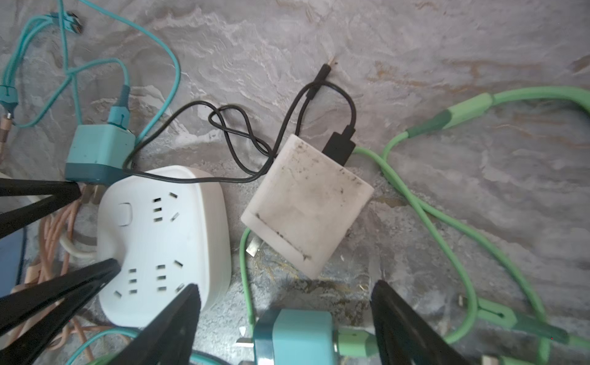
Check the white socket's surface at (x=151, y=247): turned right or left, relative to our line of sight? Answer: left
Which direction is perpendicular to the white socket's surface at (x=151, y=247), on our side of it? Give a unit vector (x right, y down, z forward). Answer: (-0.22, -0.11, -0.97)
